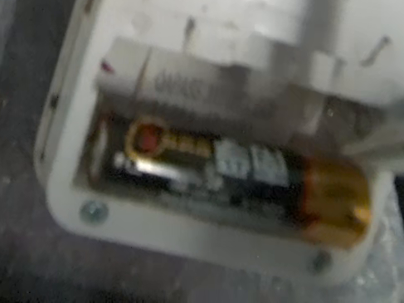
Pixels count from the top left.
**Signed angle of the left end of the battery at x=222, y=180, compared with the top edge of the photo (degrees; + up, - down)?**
15

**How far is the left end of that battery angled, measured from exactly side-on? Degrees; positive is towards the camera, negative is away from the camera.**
19

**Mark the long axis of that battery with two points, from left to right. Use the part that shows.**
x=89, y=145 and x=372, y=219

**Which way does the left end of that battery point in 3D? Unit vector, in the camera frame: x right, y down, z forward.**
(-0.94, -0.17, -0.28)

